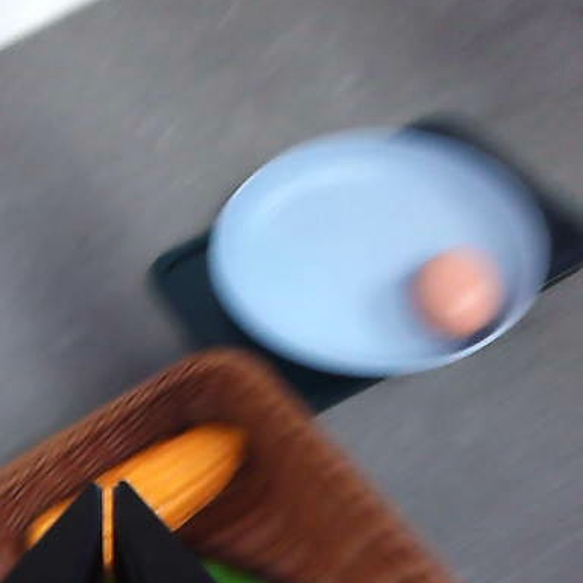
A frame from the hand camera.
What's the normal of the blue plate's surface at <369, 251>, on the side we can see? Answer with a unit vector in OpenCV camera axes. (0.00, -0.56, -0.83)
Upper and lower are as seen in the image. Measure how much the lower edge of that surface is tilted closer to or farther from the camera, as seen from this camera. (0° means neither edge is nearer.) closer by 37 degrees
